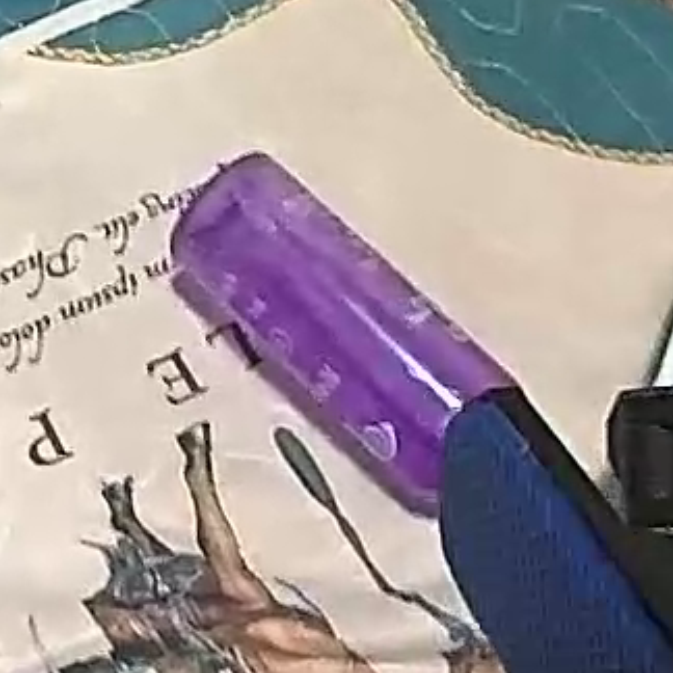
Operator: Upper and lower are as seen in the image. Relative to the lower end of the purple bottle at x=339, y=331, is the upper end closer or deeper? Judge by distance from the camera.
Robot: Deeper
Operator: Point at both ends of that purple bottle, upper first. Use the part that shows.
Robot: x=202, y=186 and x=473, y=477
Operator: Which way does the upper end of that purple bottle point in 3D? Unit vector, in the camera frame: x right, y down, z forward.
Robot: [-0.66, -0.71, 0.24]
